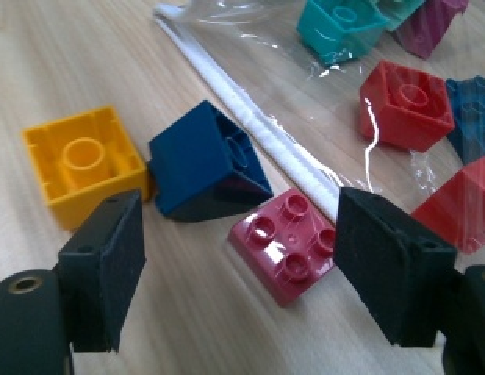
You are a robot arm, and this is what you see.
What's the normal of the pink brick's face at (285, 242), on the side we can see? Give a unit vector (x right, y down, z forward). [0.18, -0.47, -0.87]
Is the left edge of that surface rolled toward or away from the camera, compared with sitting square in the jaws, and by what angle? toward by 5°
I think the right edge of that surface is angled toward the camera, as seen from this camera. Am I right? no
